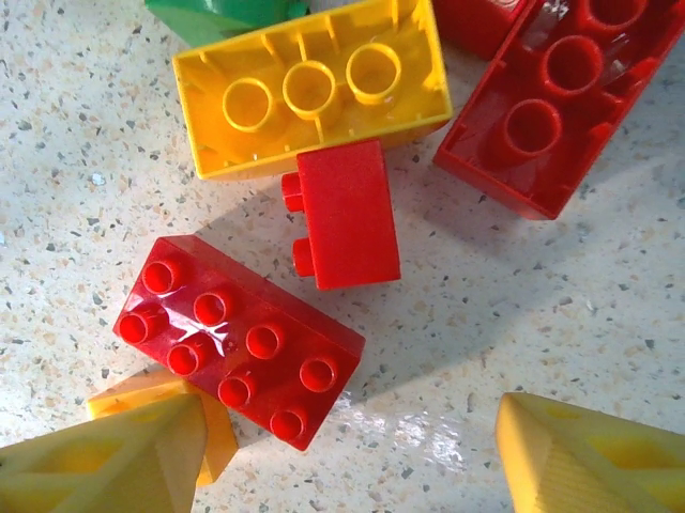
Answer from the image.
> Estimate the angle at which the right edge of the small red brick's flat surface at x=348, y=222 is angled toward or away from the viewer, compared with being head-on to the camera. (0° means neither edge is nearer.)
7° toward the viewer.
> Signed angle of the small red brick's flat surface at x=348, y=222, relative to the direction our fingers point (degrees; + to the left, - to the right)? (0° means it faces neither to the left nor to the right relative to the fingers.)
7
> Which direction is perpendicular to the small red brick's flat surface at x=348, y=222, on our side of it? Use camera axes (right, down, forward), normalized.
(-0.13, 0.09, -0.99)
